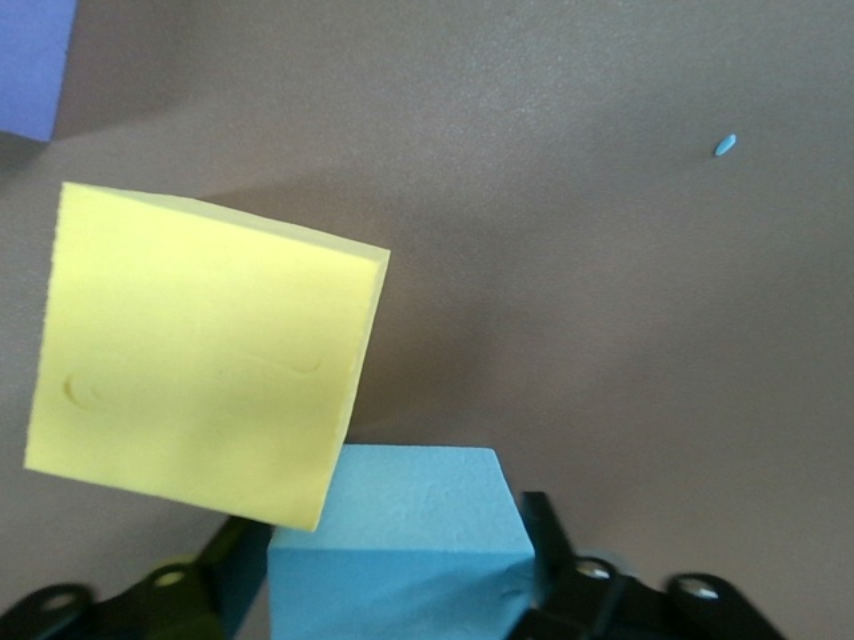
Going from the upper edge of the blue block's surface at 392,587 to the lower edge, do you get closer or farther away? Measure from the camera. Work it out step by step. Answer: Normal (right, down, forward): x=0.06, y=0.31, z=-0.95
Result: Farther away.
